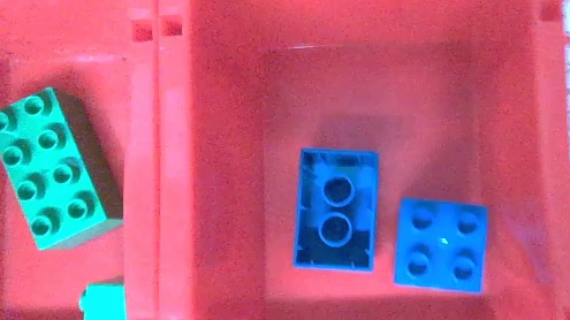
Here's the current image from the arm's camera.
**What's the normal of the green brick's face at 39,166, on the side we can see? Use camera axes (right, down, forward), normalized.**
(-0.19, -0.16, -0.97)

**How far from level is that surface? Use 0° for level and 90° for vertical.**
1°

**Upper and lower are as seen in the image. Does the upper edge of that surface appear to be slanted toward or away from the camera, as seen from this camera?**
away

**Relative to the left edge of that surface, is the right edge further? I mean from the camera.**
nope

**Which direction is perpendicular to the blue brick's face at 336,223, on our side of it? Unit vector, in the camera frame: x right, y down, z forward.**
(-0.24, -0.15, -0.96)

